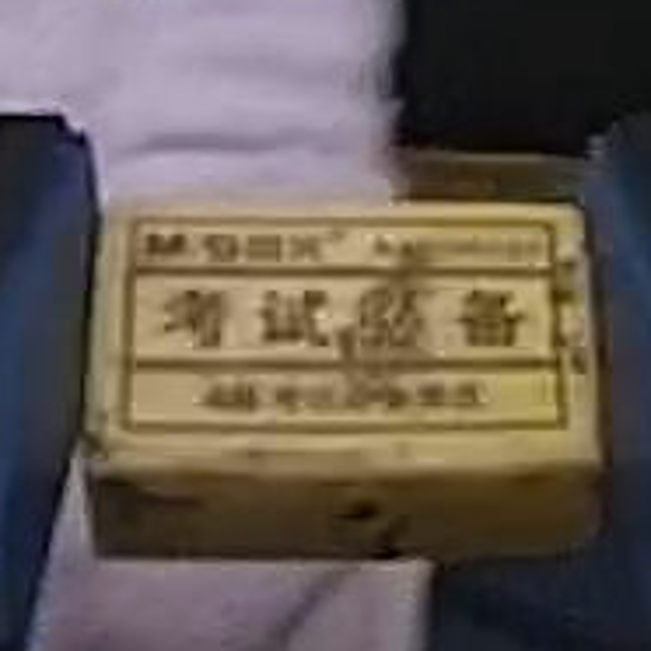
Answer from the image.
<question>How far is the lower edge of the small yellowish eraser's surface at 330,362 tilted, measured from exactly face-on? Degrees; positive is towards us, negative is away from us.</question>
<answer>36</answer>
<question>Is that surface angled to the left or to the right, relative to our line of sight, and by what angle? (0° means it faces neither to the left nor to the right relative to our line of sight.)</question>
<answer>right by 2°</answer>
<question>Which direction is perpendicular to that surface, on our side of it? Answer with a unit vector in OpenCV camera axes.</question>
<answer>(0.03, -0.60, -0.80)</answer>
